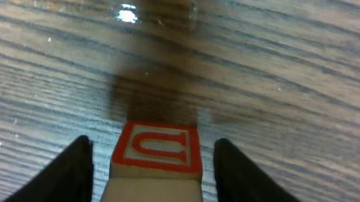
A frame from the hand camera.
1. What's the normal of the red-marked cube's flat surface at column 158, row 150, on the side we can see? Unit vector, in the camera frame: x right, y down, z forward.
(0.13, -0.91, -0.41)
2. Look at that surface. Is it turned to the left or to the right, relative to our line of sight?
right
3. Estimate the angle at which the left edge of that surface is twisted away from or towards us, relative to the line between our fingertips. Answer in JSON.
{"direction": "towards", "degrees": 6}
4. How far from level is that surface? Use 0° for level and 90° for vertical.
88 degrees
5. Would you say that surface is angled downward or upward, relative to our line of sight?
up
